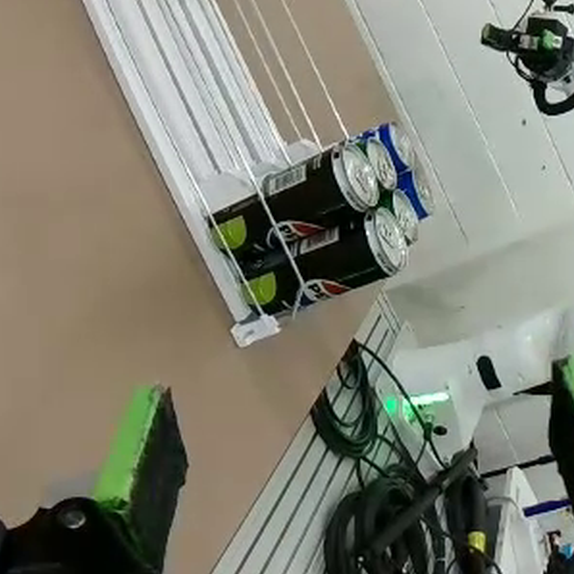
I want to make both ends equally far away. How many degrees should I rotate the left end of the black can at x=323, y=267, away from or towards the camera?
Turn it 25 degrees towards the camera.
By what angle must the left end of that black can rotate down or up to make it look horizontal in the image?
Turn it 23 degrees up.
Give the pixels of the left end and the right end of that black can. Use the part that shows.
x=244, y=300 and x=402, y=234
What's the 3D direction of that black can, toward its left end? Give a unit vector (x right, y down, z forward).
x=-0.81, y=0.34, z=0.48
